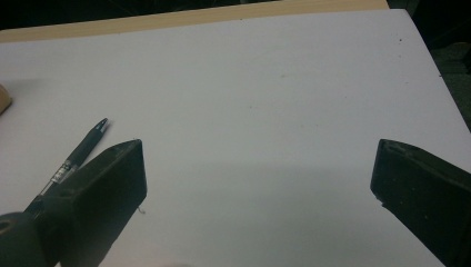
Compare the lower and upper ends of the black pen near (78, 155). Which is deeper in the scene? Upper
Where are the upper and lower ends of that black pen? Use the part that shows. (108, 120) and (42, 196)
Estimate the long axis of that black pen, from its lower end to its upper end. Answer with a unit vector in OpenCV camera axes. x=0.34, y=-0.76, z=0.56
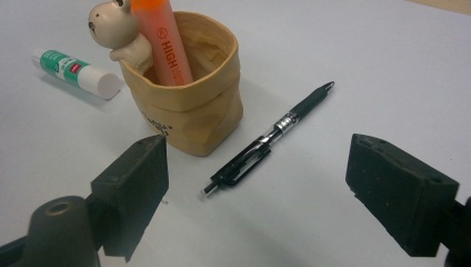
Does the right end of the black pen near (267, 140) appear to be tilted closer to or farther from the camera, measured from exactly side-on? Farther
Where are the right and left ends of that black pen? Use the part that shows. (332, 81) and (205, 196)
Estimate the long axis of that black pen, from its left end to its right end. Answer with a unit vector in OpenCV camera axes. x=0.72, y=-0.60, z=0.35
